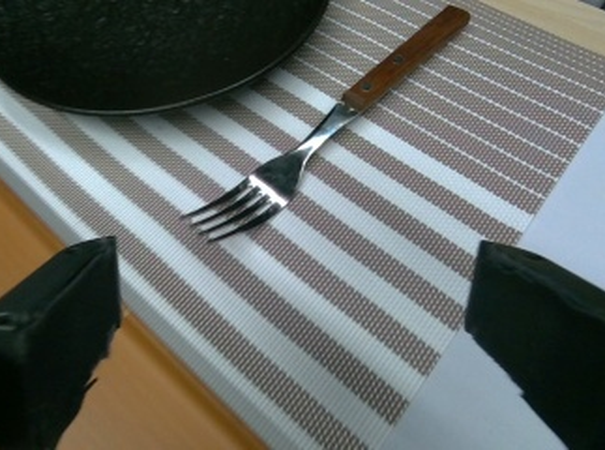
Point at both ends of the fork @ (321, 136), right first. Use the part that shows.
(460, 5) and (206, 243)
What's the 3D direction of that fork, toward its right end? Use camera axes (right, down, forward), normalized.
(0.68, -0.68, 0.29)
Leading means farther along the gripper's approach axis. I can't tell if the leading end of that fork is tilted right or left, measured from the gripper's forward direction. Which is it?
right
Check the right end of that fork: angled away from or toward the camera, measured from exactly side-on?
away
